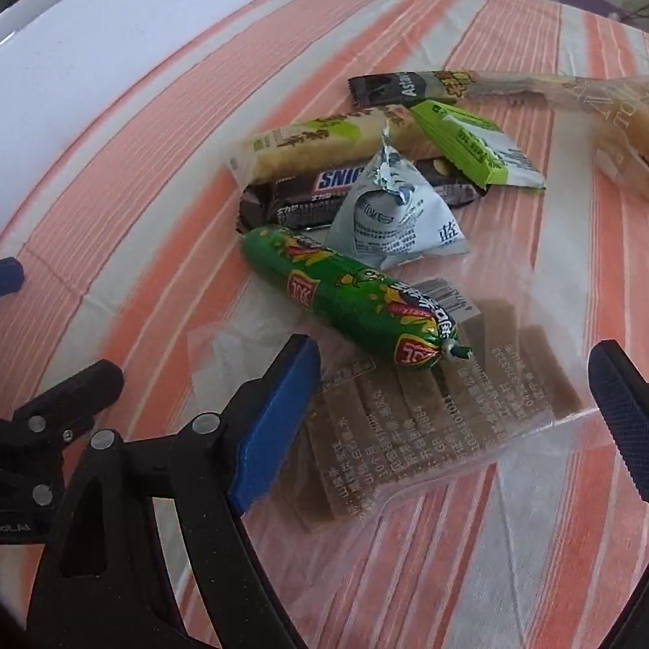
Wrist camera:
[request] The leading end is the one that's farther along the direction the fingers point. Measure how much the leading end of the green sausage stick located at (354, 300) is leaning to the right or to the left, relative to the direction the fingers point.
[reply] to the left by 57 degrees
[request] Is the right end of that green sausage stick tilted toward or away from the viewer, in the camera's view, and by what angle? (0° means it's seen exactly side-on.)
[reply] toward the viewer by 41 degrees
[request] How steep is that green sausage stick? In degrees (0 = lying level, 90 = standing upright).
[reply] 16 degrees
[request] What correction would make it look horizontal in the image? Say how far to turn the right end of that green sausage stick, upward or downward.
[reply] turn it upward by 30 degrees
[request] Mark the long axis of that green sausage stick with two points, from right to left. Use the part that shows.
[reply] (467, 360) and (246, 233)
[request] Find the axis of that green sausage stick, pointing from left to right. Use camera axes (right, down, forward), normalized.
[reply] [0.66, 0.44, -0.62]
